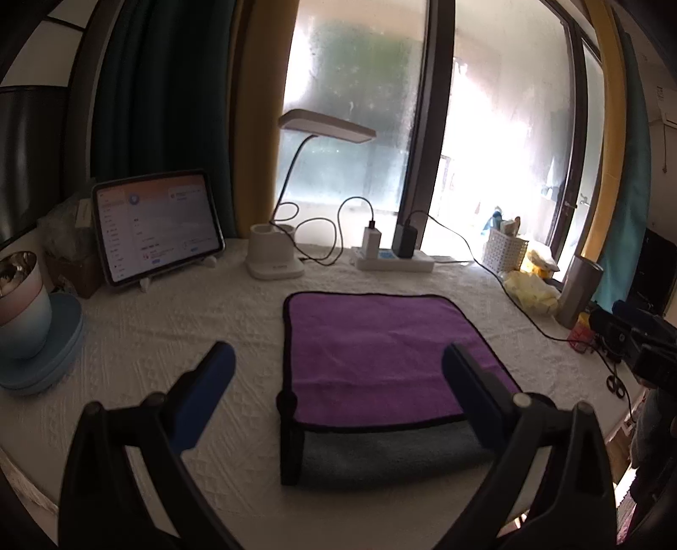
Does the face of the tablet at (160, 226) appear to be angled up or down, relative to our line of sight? Up
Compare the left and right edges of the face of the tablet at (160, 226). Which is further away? The right edge
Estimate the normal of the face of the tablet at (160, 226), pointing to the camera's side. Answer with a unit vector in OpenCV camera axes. (0.82, -0.09, -0.57)
